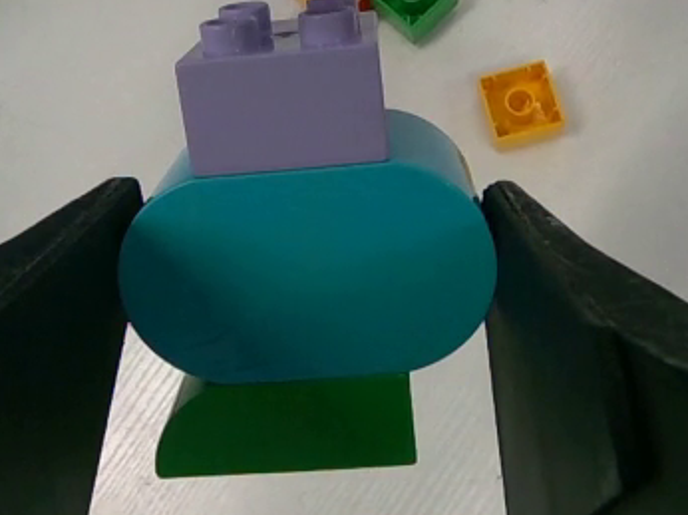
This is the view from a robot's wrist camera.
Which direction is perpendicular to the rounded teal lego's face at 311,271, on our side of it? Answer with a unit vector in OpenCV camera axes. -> (-0.02, 0.43, -0.90)
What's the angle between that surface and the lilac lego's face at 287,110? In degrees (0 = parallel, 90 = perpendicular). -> 1°.
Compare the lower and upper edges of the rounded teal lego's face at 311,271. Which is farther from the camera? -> Lower.
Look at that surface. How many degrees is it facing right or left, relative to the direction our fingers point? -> 2° left.
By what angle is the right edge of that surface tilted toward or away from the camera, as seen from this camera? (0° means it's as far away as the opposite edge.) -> 4° toward.
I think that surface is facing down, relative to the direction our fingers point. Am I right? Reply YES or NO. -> NO
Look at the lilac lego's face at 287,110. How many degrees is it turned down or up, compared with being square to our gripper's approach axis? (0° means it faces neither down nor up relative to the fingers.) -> 35° up.
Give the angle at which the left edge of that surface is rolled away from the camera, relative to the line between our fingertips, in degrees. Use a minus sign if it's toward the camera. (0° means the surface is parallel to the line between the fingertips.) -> 3
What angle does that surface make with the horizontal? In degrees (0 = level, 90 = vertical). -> 35°.
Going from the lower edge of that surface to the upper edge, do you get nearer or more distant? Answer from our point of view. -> Nearer.
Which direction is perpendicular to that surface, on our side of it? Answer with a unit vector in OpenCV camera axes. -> (-0.04, 0.44, -0.90)
